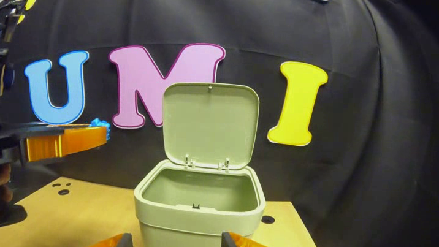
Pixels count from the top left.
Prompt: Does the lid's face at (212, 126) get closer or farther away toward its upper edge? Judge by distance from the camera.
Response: closer

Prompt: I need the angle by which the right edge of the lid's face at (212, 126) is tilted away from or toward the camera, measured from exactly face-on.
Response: 7 deg toward the camera

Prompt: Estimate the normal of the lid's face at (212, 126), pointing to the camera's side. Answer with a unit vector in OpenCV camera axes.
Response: [-0.08, 0.25, -0.97]

